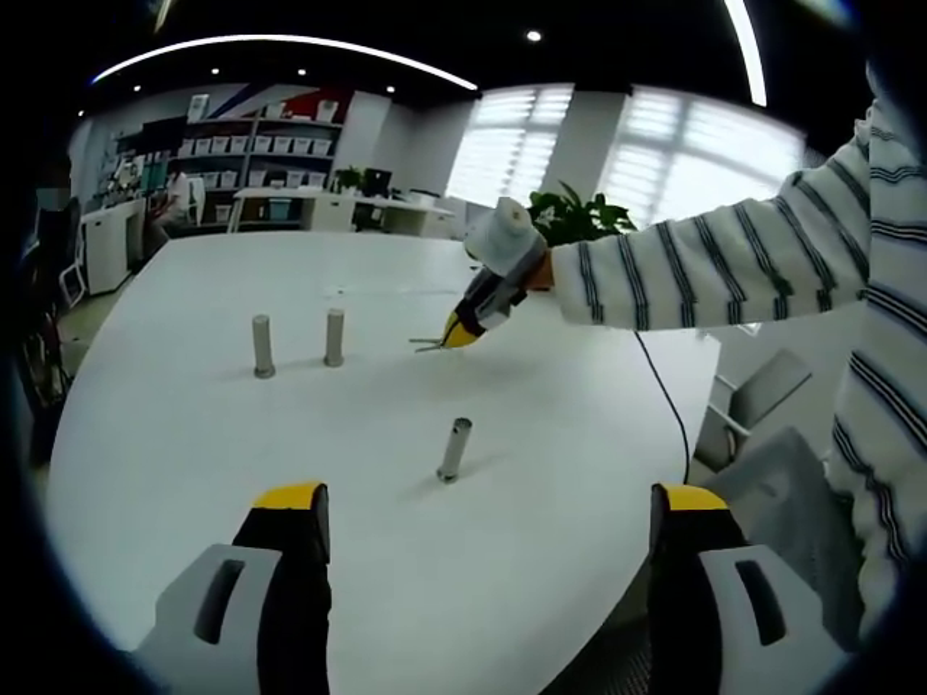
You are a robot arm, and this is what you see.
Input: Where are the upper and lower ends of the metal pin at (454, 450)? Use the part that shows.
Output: (464, 417) and (445, 482)
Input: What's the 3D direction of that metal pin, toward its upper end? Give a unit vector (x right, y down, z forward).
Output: x=0.22, y=-0.86, z=-0.46
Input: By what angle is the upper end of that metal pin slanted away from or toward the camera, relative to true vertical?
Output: 0 deg
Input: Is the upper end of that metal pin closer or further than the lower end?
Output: closer
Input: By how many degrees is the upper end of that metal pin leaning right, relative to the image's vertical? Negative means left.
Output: 16
